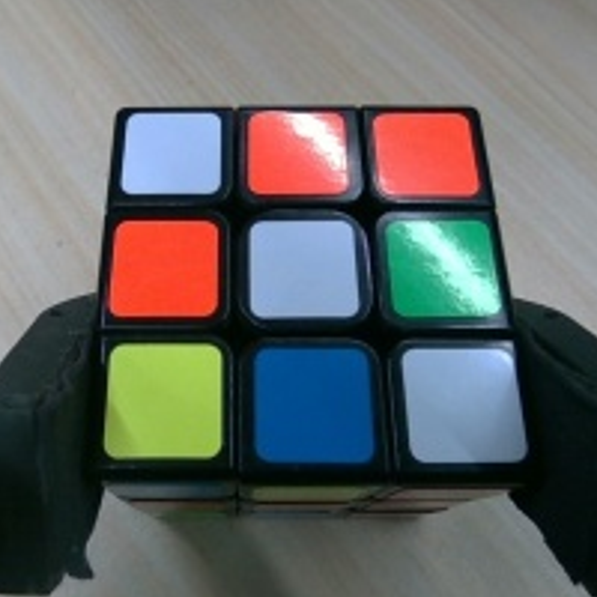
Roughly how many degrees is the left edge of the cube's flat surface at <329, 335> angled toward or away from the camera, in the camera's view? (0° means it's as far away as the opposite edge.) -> 7° toward the camera
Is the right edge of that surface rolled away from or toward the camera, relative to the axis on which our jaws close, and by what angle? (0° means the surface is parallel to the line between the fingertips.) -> 2° toward the camera
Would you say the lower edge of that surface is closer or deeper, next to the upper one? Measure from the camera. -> Closer
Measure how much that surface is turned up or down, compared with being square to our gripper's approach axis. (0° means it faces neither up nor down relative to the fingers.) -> 36° up
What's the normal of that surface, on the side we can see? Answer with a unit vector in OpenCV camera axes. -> x=0.07, y=-0.30, z=-0.95
